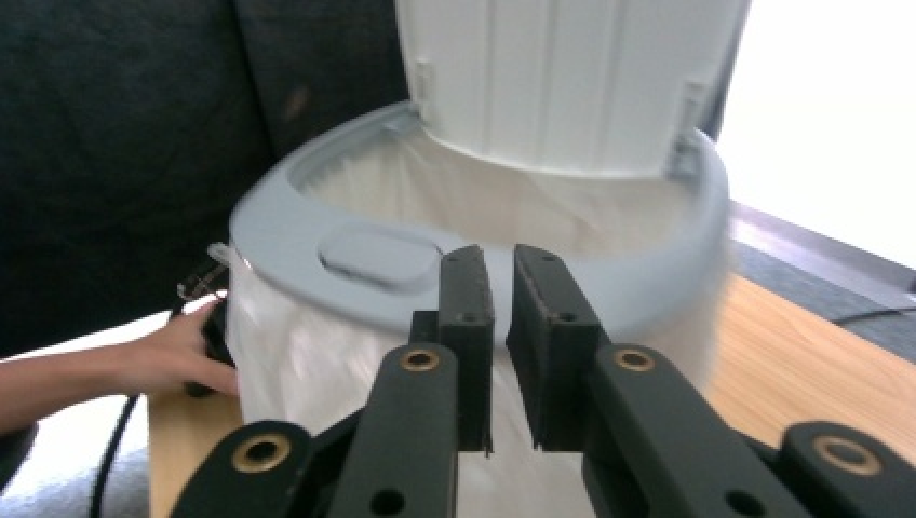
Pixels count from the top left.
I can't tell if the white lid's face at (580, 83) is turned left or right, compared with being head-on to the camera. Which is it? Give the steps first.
Normal (right, down, forward): x=-0.47, y=0.44, z=-0.77
Result: Left.
